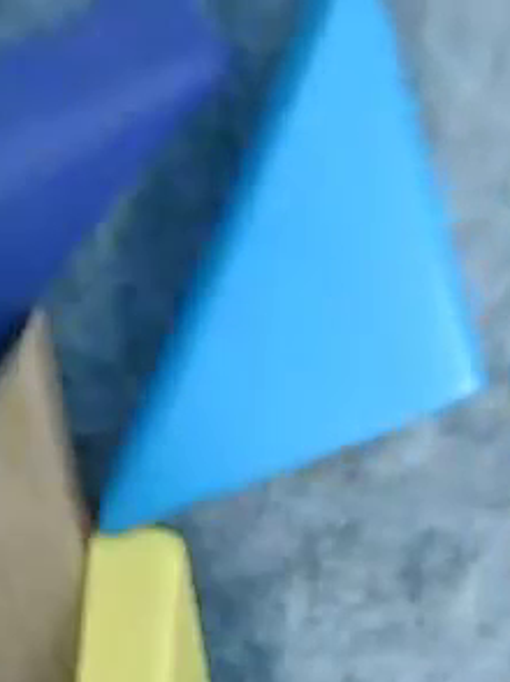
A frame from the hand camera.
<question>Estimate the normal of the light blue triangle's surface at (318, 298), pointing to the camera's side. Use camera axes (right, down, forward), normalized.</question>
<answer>(0.08, 0.40, -0.92)</answer>
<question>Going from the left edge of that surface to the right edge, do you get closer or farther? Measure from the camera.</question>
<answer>Farther</answer>
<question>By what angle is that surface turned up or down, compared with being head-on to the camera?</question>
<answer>Down by 21 degrees</answer>
